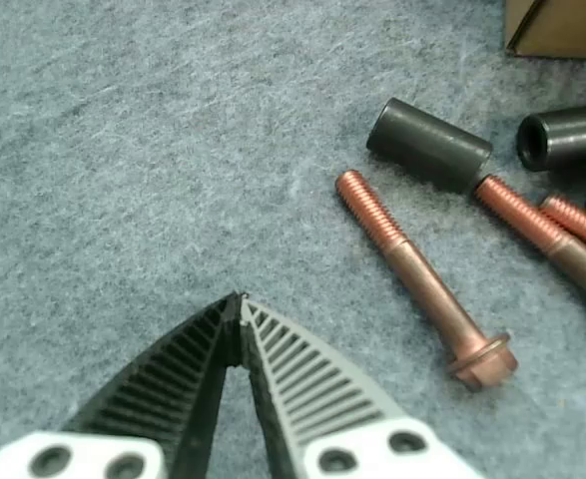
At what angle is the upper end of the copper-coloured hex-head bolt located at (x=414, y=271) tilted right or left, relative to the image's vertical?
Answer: 37° left.
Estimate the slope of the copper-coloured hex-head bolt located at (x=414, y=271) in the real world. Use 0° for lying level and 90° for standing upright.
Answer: 5°.
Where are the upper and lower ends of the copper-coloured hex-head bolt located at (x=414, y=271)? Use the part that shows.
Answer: (x=342, y=174) and (x=497, y=384)
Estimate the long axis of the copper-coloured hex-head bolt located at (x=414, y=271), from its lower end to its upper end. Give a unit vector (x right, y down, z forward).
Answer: [-0.52, -0.80, 0.31]
